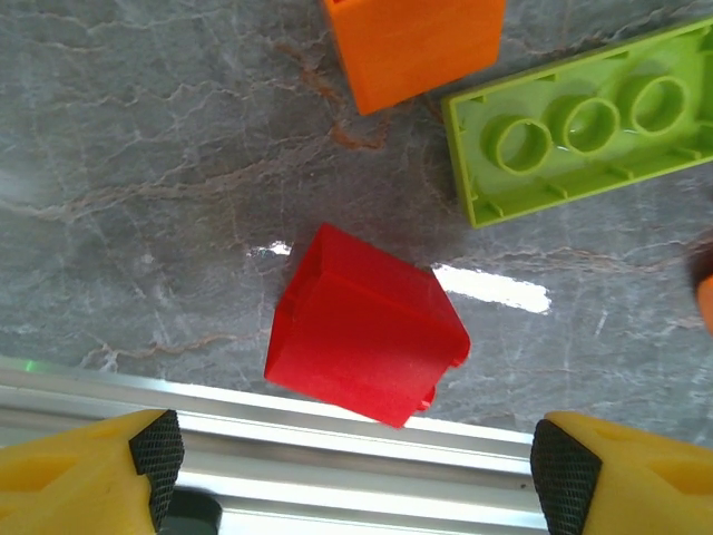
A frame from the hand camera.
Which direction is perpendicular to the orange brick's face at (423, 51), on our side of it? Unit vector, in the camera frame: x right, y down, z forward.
[0.31, 0.89, -0.34]
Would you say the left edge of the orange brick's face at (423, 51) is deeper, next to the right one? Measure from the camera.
No.
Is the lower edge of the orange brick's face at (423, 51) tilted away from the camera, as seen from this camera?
Yes.
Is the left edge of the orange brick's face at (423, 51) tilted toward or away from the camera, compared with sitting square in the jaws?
Toward the camera.
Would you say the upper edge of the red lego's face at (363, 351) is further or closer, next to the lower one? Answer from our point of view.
Closer.
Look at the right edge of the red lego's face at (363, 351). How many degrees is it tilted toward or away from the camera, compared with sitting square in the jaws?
Away from the camera by 3 deg.
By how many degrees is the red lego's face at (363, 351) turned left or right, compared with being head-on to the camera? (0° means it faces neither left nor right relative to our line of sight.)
Right by 4 deg.
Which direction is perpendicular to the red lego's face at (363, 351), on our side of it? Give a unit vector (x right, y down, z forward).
[0.04, 0.41, -0.91]
